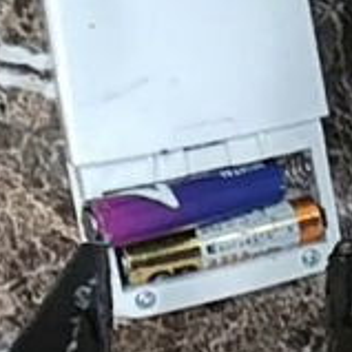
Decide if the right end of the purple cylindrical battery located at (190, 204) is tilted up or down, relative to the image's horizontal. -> up
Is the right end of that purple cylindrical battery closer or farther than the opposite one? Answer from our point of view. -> farther
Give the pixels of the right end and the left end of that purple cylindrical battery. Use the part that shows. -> (285, 178) and (93, 226)
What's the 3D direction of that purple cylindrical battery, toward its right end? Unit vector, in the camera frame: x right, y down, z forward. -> [0.92, -0.22, 0.34]
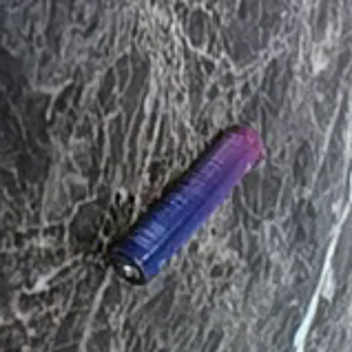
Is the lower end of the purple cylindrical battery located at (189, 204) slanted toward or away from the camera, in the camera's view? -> toward
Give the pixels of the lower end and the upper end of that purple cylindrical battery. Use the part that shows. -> (121, 276) and (253, 130)
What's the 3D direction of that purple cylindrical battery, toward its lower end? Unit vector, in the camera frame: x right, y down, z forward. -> [-0.57, 0.61, -0.55]
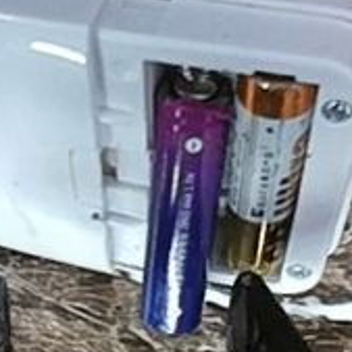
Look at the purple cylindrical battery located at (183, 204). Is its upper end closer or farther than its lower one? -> closer
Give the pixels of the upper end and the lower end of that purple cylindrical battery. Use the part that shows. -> (195, 75) and (169, 334)
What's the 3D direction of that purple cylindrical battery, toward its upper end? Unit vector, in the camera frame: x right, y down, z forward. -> [0.06, -0.80, -0.59]
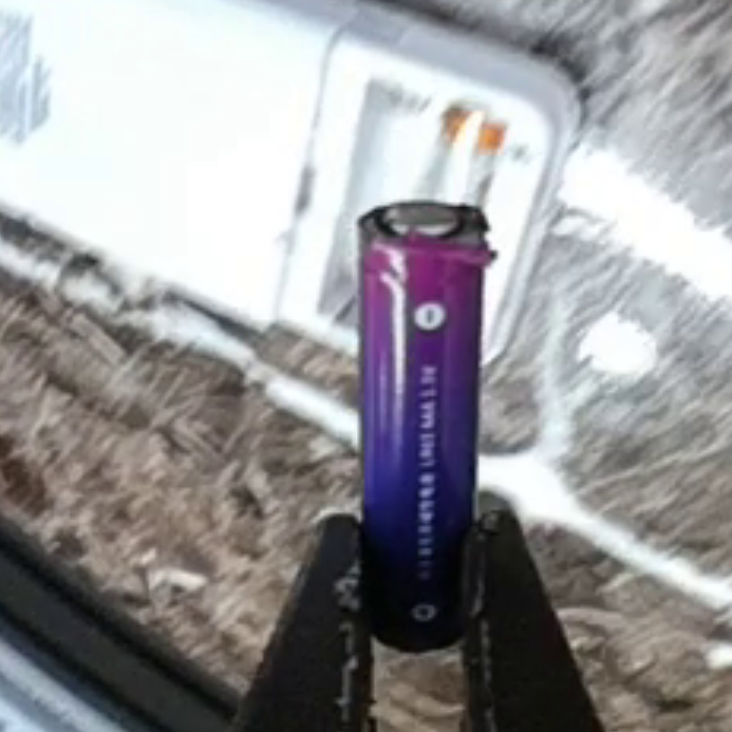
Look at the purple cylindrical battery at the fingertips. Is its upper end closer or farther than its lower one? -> closer
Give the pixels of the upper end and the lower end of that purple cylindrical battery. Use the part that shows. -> (429, 201) and (408, 648)
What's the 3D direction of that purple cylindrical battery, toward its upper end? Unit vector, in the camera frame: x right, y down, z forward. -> [0.02, -0.86, -0.51]
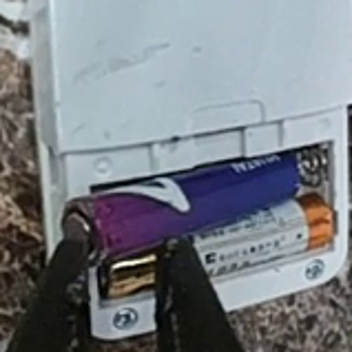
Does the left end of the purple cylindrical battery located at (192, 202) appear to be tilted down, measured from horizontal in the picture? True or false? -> true
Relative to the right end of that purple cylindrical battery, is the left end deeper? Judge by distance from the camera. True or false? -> false
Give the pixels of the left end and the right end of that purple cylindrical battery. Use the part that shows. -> (82, 230) and (301, 170)
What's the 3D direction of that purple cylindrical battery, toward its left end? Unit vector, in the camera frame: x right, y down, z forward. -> [-0.80, 0.20, -0.57]
